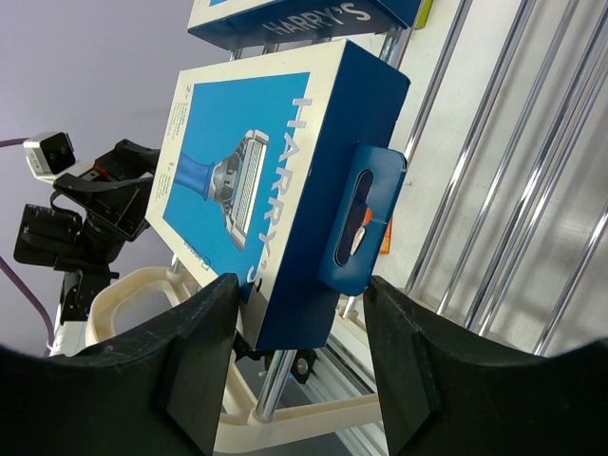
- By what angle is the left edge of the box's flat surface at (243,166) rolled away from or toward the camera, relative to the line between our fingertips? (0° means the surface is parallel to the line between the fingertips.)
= 53° away.
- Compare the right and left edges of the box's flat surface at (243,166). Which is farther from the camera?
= Left.
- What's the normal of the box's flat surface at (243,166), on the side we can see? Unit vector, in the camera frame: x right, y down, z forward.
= x=-0.79, y=-0.13, z=-0.60
